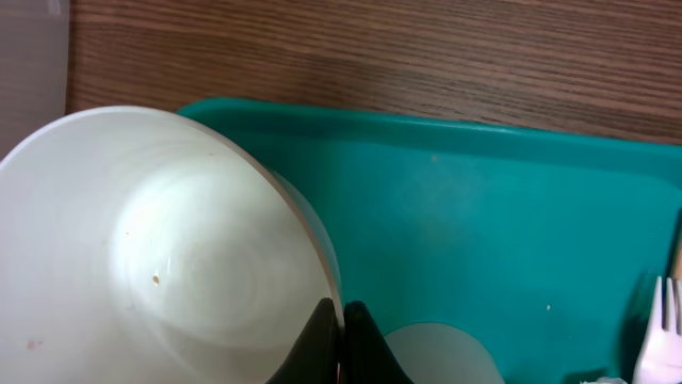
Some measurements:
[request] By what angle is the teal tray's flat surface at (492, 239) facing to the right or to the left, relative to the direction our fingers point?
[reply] 4 deg left
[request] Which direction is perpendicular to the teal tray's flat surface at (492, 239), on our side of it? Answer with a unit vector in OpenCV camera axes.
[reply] x=-0.07, y=0.06, z=-1.00
